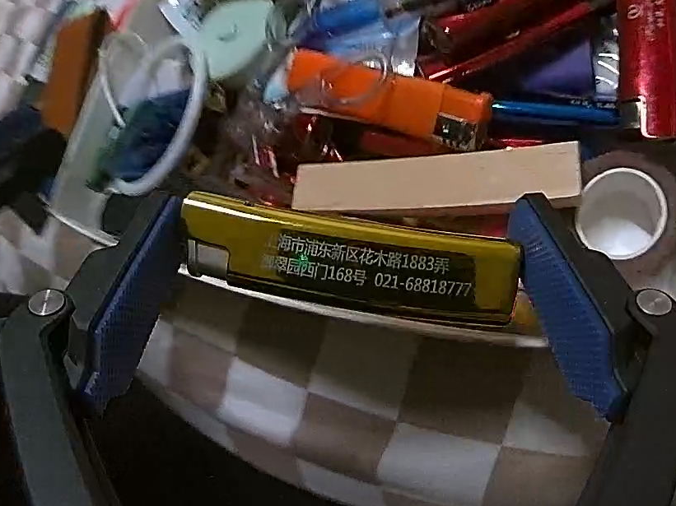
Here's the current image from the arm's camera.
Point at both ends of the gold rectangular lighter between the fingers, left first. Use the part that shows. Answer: (177, 224) and (518, 291)
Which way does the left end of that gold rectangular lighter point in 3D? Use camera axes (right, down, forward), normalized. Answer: [-0.97, -0.20, 0.11]
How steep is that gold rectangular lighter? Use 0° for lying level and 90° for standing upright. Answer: 23 degrees
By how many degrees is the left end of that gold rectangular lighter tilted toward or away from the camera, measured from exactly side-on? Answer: 5 degrees away from the camera
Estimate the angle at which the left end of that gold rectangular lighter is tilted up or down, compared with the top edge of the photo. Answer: 11 degrees up
